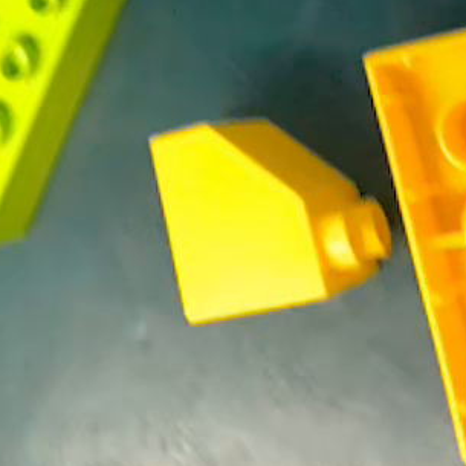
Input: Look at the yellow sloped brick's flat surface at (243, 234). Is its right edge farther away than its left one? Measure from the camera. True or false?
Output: False.
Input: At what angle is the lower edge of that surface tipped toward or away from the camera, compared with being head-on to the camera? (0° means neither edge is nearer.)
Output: 7° away.
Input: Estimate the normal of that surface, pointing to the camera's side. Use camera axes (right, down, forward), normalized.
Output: x=-0.39, y=0.11, z=-0.91
